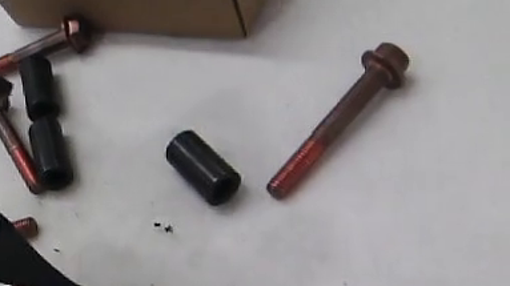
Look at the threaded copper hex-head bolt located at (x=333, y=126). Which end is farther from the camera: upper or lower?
upper
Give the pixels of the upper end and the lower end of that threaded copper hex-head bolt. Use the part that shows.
(x=401, y=48) and (x=272, y=195)
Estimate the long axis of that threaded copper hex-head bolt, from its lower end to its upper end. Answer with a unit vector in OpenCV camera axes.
x=0.63, y=-0.73, z=0.27
